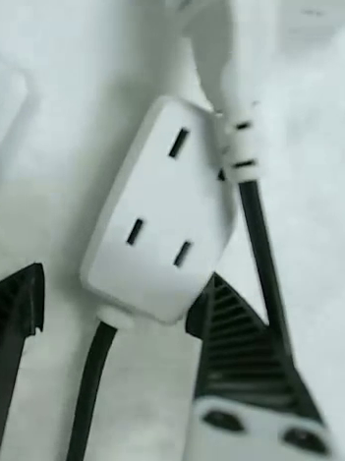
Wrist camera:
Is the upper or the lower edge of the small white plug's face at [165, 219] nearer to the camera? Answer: the upper edge
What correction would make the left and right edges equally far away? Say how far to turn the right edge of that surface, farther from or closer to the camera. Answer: turn it closer to the camera by 7 deg
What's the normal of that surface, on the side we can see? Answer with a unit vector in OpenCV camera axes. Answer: x=0.13, y=0.16, z=-0.98
